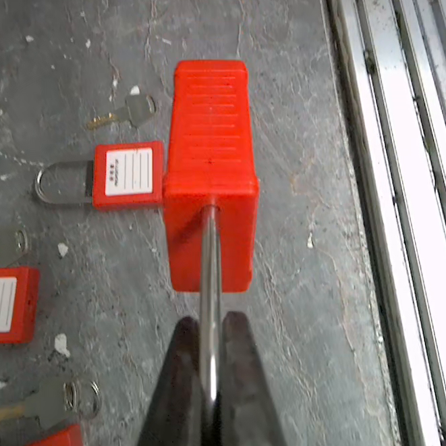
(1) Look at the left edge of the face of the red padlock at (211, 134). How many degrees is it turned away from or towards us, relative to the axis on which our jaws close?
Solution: 0°
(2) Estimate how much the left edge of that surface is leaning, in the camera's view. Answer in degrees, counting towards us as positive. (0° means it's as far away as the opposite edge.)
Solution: 0
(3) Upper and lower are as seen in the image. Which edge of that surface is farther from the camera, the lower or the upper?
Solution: Upper
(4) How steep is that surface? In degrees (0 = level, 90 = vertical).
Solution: 29°
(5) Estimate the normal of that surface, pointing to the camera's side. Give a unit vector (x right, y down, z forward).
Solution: x=0.01, y=-0.62, z=-0.78
